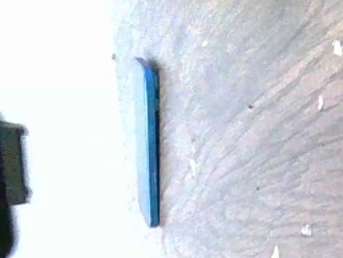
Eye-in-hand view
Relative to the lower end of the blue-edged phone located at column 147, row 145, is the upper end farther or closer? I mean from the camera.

Closer

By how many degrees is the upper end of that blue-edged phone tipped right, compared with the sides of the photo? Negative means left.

-2

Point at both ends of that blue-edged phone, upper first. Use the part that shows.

column 144, row 59 and column 150, row 226

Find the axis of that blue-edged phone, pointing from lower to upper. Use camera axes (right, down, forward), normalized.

x=0.04, y=-0.98, z=-0.21

